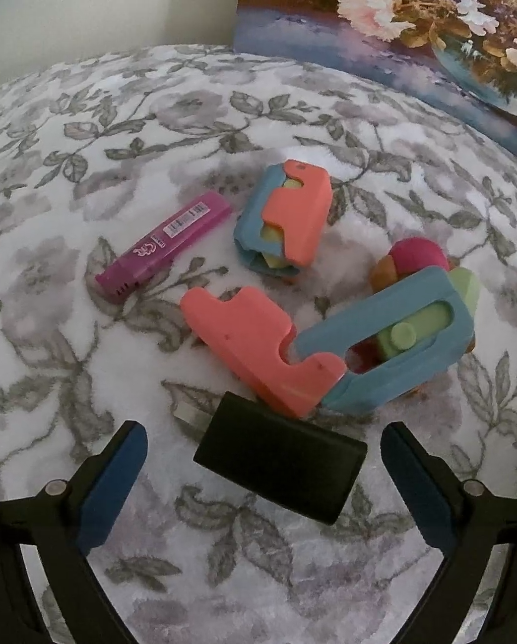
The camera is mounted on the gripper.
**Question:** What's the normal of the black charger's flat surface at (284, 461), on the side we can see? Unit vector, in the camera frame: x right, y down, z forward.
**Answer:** [-0.03, -0.34, -0.94]

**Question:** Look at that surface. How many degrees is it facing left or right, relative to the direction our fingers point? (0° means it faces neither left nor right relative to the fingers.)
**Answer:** 2° left

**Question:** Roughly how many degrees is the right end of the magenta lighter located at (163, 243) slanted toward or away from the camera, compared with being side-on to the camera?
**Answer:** 16° away

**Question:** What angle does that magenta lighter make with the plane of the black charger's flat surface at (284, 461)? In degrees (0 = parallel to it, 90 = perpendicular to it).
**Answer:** 5°

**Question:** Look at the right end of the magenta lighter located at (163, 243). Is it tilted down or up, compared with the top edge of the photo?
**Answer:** up

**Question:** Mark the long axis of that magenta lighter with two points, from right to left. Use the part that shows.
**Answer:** (224, 197) and (105, 294)

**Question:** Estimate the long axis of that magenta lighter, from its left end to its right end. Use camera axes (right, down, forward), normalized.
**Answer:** [0.67, -0.68, 0.31]

